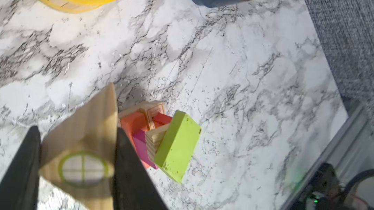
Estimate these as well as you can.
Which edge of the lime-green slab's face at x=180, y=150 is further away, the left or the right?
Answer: Right.
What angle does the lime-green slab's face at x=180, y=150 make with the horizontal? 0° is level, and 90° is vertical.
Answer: 0°.
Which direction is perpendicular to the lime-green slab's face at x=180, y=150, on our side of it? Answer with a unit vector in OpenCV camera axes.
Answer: x=0.72, y=0.13, z=-0.68
